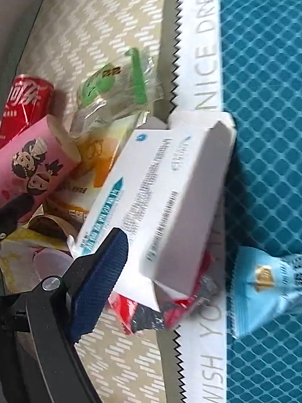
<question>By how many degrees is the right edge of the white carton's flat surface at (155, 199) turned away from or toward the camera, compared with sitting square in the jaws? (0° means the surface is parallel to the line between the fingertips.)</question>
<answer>toward by 10°</answer>
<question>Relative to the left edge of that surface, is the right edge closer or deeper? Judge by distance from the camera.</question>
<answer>closer</answer>
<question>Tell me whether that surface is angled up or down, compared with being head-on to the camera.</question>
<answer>up</answer>
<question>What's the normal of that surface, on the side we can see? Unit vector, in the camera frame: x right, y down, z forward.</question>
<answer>x=-0.35, y=-0.53, z=-0.77</answer>
